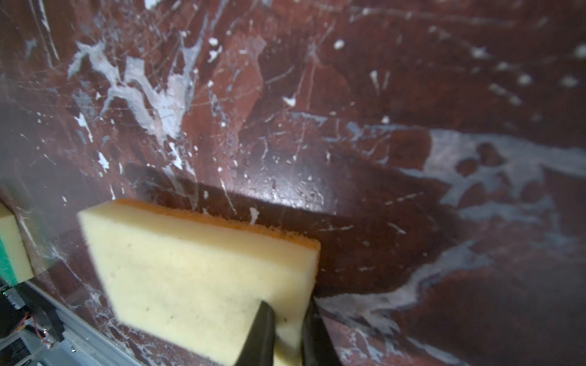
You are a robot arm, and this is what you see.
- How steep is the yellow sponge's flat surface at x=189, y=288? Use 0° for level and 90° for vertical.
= 5°
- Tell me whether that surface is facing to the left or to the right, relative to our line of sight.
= to the left
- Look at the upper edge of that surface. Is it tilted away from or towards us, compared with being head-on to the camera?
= towards us
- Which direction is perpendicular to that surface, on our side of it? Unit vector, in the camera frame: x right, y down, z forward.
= [-0.29, 0.32, -0.91]
